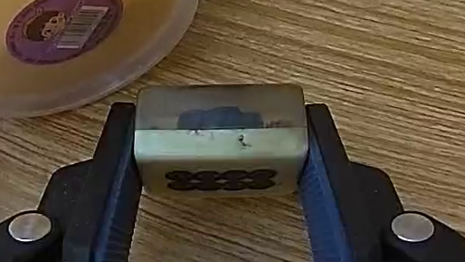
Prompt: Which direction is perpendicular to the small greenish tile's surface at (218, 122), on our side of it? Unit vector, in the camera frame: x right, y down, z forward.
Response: x=0.01, y=-0.51, z=-0.86

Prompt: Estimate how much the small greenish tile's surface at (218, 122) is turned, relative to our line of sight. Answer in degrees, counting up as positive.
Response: 31

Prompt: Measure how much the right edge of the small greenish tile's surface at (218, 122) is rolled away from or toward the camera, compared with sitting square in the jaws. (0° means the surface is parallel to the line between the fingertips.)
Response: 1 deg toward

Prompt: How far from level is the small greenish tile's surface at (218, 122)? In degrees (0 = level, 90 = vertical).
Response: 3 deg

